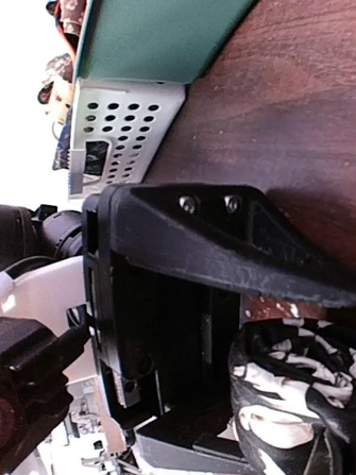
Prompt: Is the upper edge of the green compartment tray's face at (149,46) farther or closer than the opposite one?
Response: closer

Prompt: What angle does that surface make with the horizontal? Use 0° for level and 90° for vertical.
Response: 84 deg

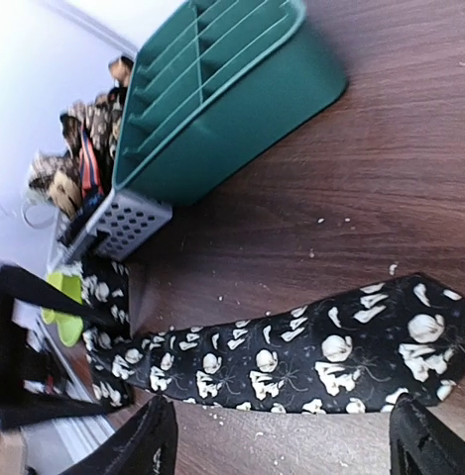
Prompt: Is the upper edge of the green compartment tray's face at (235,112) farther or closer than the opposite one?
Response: closer

